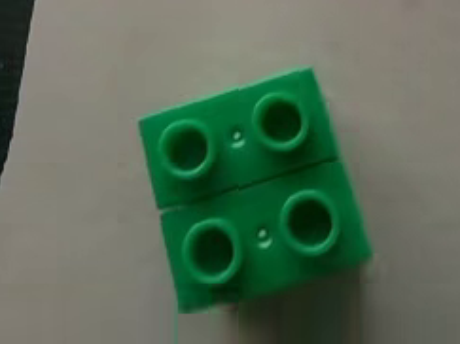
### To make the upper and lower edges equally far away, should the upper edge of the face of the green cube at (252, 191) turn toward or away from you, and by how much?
Turn it 6 degrees toward me.

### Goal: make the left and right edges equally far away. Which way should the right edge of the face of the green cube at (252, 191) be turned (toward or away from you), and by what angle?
Turn it 6 degrees away from me.

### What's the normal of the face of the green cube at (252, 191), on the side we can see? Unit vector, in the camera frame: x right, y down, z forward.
x=-0.12, y=-0.13, z=-0.98

